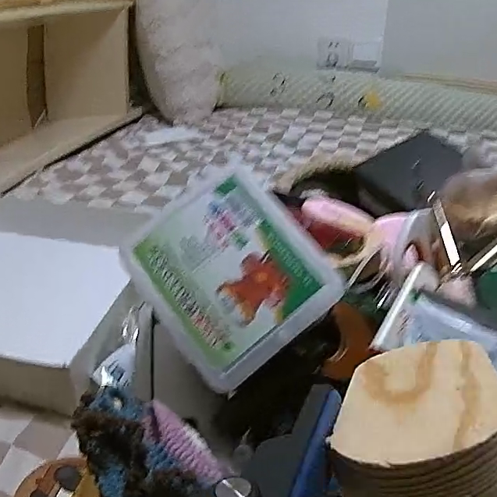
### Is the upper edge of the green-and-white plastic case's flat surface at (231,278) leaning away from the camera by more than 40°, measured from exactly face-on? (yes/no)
No

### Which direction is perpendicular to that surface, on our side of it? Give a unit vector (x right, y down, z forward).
[-0.05, -0.35, -0.94]

